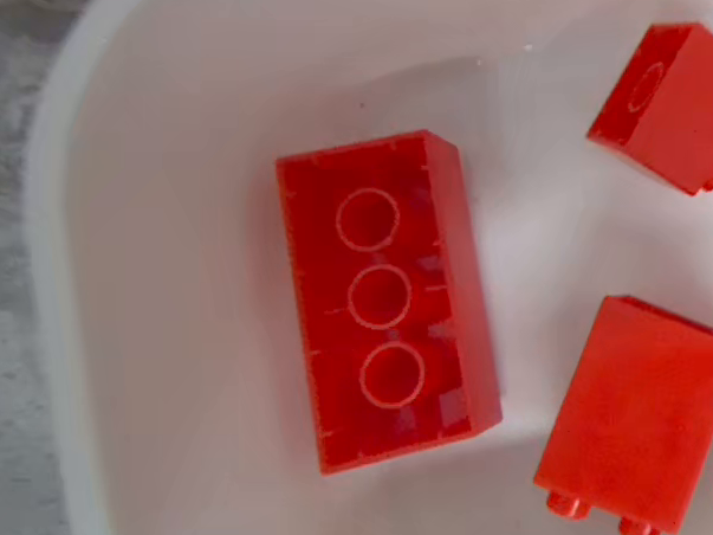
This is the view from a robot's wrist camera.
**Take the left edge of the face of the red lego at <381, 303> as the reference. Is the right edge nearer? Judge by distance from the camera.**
Yes

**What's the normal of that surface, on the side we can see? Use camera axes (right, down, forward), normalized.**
[-0.39, -0.03, -0.92]

